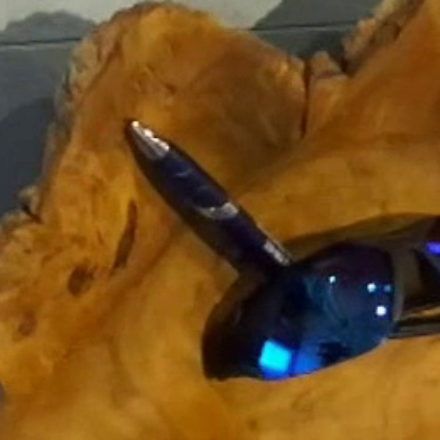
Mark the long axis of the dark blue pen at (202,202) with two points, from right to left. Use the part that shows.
(277,277) and (125,125)

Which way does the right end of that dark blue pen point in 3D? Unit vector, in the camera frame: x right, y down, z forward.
x=0.47, y=0.47, z=0.75

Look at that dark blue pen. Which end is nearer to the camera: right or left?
the left end

